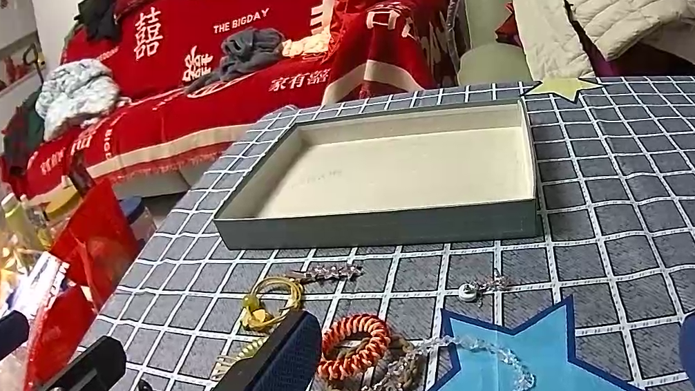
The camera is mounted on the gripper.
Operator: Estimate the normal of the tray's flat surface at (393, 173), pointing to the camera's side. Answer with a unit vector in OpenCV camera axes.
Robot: [-0.26, -0.83, -0.50]
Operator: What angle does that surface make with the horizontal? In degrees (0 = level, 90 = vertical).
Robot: 0°
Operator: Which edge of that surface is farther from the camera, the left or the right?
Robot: the left edge
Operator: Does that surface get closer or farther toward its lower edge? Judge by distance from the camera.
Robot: closer
